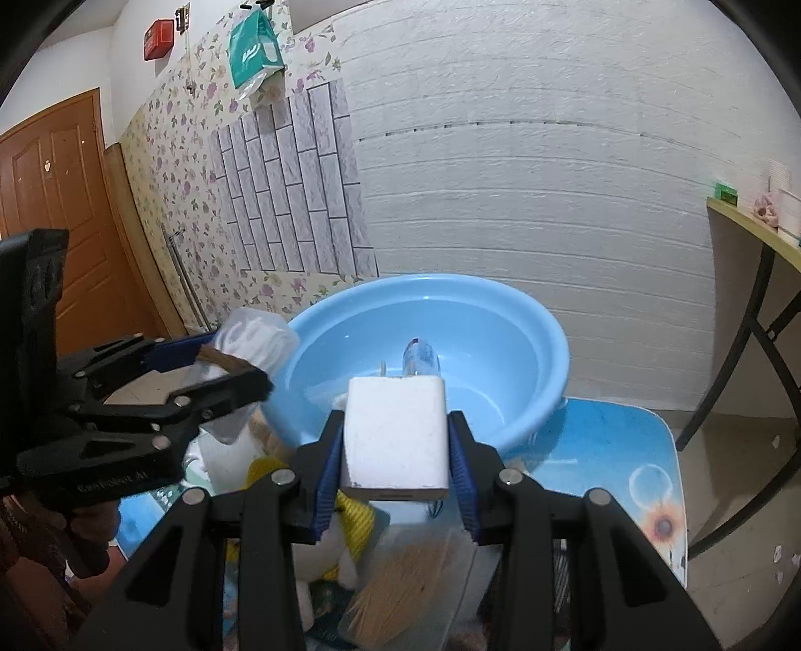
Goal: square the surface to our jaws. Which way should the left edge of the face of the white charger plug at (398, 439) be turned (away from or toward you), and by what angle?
Turn it toward me by 3 degrees
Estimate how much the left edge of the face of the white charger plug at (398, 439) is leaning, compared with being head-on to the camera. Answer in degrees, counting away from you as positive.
3
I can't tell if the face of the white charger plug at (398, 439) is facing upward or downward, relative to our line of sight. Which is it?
Up
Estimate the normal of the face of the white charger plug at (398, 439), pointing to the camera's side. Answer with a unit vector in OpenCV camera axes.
(-0.04, -0.62, -0.78)
